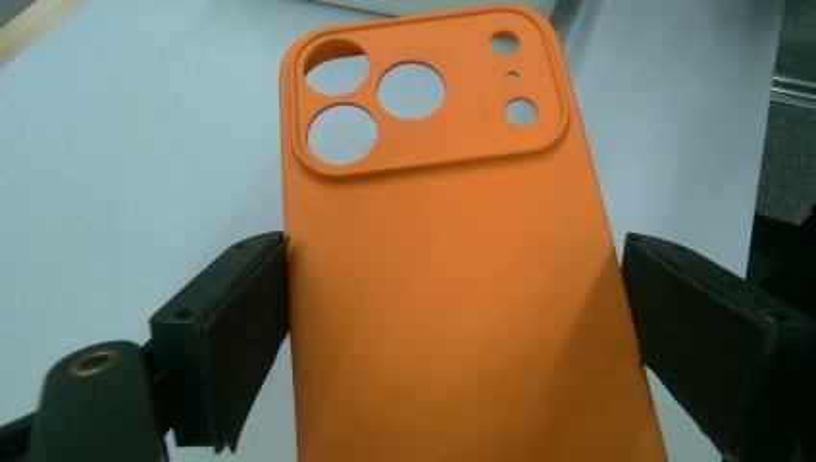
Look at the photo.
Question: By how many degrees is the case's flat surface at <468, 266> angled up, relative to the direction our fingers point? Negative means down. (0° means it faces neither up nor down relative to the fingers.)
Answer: 32

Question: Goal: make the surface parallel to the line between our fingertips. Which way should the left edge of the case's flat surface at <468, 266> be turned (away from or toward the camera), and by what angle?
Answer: turn it 2° toward the camera

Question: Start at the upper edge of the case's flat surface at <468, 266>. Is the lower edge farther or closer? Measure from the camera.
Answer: closer

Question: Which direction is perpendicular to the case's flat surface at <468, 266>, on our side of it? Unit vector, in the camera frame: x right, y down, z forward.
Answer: [-0.03, -0.25, -0.97]

